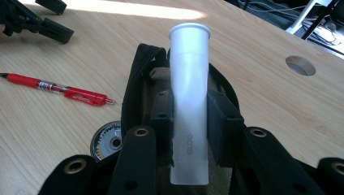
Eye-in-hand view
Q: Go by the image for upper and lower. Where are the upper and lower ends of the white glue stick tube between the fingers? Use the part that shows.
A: (190,23) and (189,185)
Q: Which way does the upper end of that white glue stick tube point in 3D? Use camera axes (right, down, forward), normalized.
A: x=0.02, y=-0.99, z=0.15
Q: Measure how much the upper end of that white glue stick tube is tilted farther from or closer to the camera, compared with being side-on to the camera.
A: Farther by 9°
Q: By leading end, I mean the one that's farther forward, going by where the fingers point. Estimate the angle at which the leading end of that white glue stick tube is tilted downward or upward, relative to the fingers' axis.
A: Up by 63°
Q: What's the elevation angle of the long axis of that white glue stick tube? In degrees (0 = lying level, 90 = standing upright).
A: 28°
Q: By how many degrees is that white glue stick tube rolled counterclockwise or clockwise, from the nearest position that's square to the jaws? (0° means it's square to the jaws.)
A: CW by 1°
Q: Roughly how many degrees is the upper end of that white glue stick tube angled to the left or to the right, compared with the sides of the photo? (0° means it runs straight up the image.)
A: 0°
